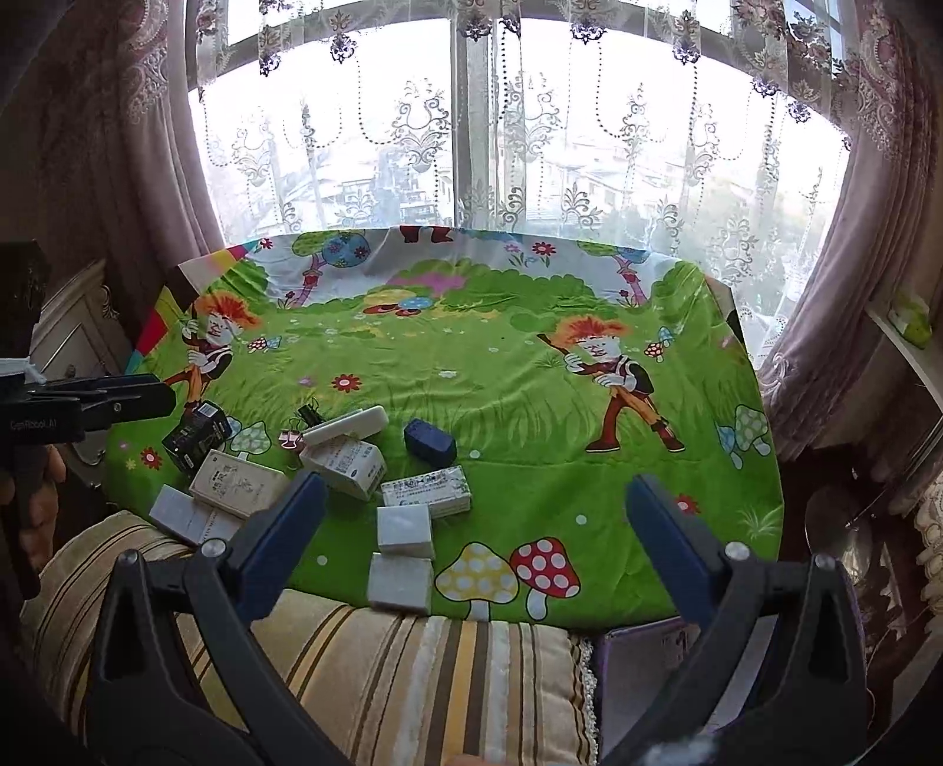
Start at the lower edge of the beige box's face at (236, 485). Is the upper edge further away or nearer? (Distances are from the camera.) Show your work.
Normal (right, down, forward): x=0.00, y=-0.71, z=-0.71
Result: Further away
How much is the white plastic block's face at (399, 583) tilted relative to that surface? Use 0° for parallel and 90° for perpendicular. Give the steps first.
Normal (right, down, forward): x=0.05, y=-0.74, z=-0.67
Other normal: x=0.00, y=-0.71, z=-0.71
Result: 4°
